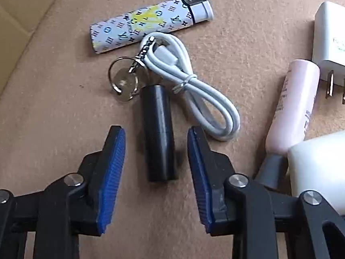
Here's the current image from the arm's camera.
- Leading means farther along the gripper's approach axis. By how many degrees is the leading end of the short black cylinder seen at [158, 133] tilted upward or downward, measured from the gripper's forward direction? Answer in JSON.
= {"direction": "up", "degrees": 52}
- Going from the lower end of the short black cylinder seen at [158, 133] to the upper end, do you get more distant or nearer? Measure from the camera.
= More distant
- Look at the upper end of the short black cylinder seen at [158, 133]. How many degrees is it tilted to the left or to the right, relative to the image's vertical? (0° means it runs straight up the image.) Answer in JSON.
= {"direction": "left", "degrees": 6}
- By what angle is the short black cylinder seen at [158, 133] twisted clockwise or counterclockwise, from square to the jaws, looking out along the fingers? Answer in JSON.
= {"direction": "CCW", "degrees": 7}
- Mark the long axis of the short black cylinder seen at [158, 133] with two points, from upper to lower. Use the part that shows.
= [153, 84] and [163, 181]
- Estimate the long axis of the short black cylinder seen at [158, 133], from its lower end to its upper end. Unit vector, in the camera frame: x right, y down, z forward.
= x=-0.12, y=-0.98, z=0.15
